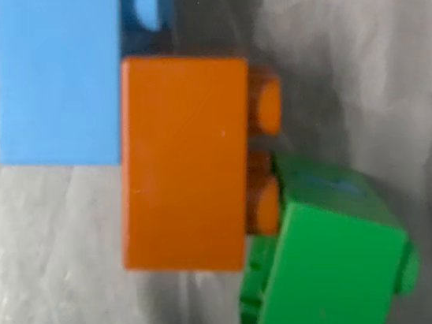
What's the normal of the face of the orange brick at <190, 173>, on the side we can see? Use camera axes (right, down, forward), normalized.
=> [-0.01, 0.27, -0.96]
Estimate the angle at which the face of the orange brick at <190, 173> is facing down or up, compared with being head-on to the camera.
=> 17° down.
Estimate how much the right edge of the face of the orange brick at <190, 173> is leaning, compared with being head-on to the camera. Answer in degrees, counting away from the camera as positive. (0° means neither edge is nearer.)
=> -4
